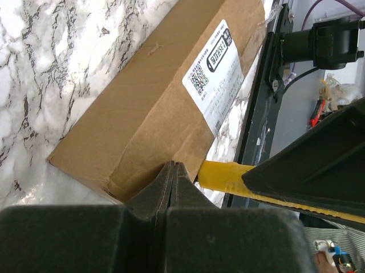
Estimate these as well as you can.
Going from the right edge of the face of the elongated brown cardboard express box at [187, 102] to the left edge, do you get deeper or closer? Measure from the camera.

Closer.

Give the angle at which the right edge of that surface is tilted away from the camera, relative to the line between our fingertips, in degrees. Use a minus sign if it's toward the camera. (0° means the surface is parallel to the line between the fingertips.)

48

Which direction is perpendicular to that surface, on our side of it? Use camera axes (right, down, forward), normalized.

x=0.74, y=0.09, z=-0.67

